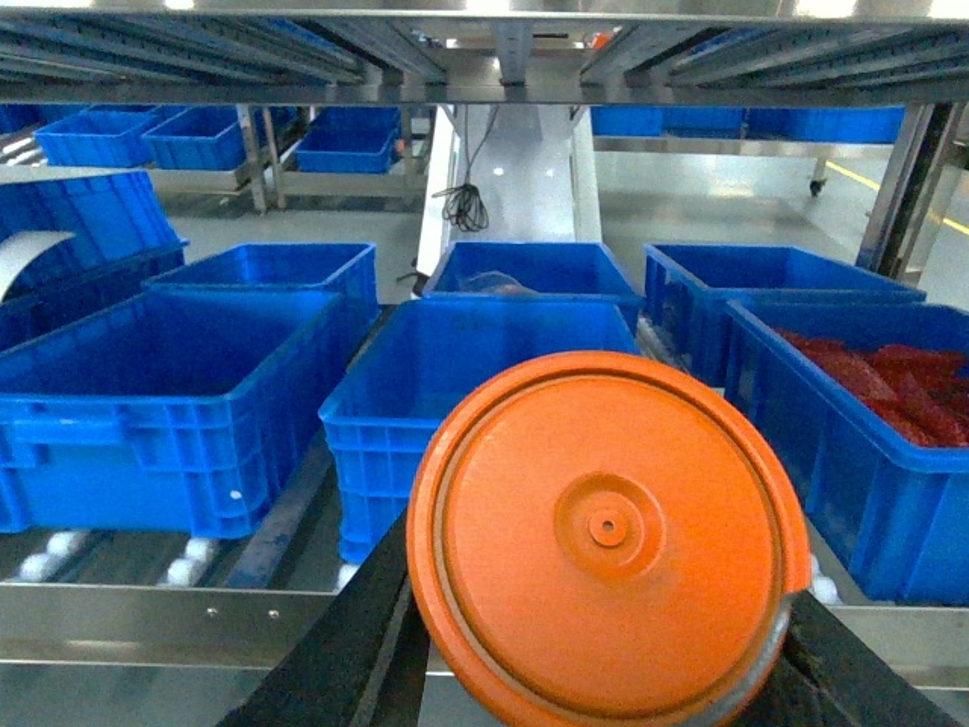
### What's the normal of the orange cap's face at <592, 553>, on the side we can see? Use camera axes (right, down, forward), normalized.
(-0.02, -0.24, -0.97)

